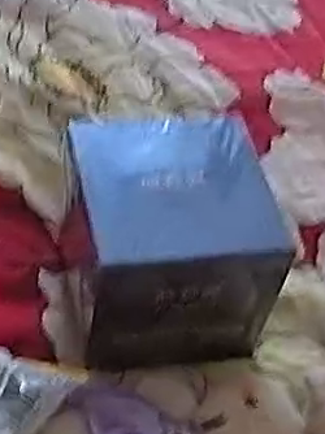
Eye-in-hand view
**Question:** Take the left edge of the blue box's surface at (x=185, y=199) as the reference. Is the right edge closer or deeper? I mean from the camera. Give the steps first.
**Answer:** Normal (right, down, forward): [0.16, -0.64, -0.75]
Result: Deeper

